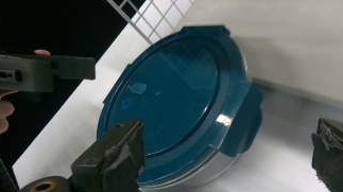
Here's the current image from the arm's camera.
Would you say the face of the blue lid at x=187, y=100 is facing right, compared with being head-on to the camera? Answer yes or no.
no
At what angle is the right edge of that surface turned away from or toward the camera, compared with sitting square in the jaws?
toward the camera by 29 deg
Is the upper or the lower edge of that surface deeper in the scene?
the upper edge
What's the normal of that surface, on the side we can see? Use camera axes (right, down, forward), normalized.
x=-0.59, y=-0.49, z=-0.64
